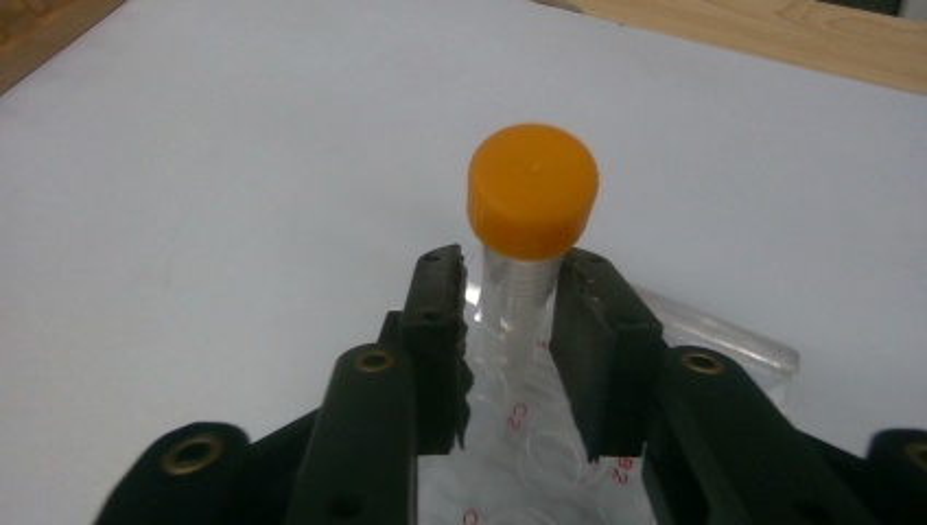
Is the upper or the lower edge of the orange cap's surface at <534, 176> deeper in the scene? Upper
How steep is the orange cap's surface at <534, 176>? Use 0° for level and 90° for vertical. 5°
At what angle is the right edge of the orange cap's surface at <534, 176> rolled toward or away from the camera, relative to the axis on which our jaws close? Toward by 3°
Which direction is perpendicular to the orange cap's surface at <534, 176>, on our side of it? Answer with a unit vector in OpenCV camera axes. (-0.05, -0.39, -0.92)
